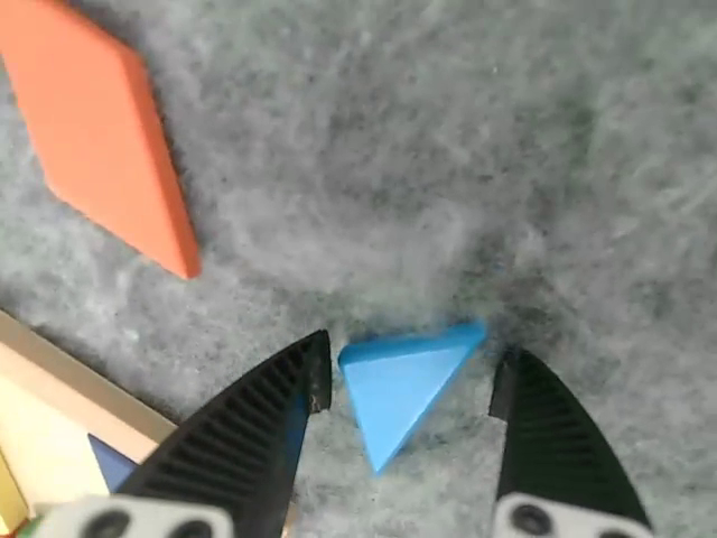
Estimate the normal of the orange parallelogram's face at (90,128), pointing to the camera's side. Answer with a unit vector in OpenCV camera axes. (-0.16, 0.32, -0.93)
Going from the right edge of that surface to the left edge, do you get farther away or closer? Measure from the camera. Farther away.
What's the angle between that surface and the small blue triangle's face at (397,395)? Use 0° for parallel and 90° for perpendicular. 1 degree.
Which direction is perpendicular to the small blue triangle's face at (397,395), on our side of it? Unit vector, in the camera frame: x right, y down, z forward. (-0.16, 0.30, -0.94)
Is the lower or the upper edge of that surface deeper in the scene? The lower edge.
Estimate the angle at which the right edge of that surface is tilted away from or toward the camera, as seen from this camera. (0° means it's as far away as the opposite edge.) Toward the camera by 6 degrees.
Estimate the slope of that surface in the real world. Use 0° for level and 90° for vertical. 1 degree.
